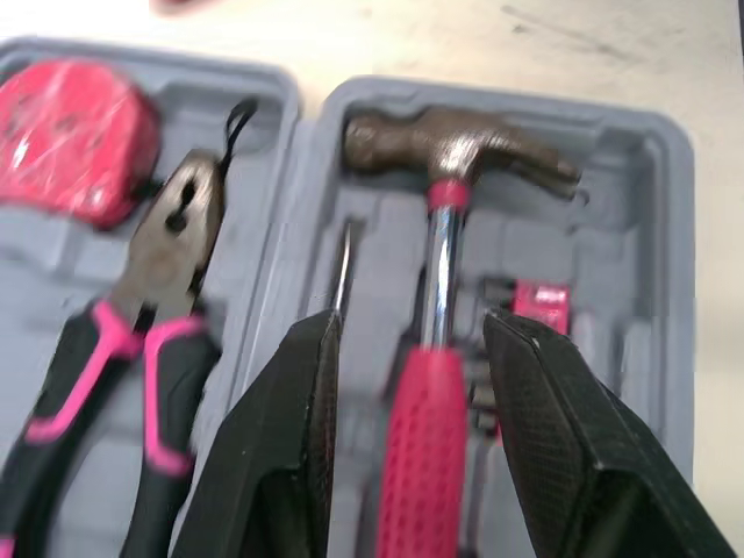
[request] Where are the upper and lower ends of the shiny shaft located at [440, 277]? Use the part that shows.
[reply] [445, 205] and [435, 348]
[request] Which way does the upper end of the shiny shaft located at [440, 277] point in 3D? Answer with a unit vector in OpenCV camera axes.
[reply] x=0.10, y=-0.98, z=0.20
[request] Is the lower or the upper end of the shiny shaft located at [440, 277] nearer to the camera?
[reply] lower
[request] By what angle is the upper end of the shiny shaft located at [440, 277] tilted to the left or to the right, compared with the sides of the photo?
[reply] 4° right
